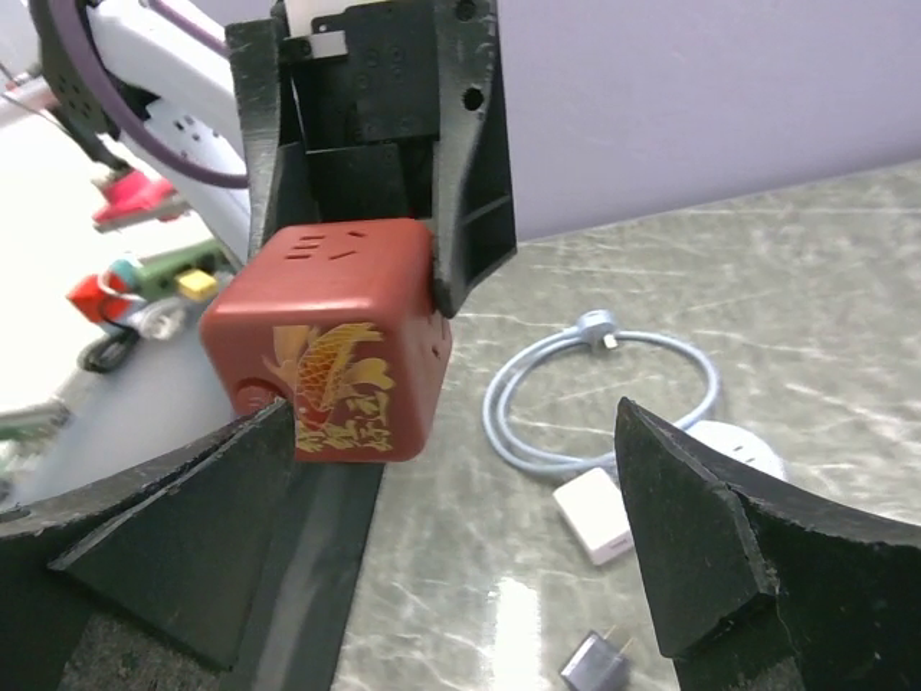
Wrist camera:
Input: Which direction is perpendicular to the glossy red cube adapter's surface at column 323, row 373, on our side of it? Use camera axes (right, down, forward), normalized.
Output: (-0.11, 0.56, -0.82)
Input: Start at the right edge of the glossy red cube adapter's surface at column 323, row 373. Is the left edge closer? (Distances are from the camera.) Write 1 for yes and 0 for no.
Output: 0
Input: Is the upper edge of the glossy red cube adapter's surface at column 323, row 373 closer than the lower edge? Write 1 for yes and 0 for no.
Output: 1
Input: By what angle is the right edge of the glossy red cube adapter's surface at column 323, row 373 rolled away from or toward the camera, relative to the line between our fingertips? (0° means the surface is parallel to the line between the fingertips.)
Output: 5° toward the camera
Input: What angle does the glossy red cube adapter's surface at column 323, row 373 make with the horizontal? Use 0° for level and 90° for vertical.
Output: 82°
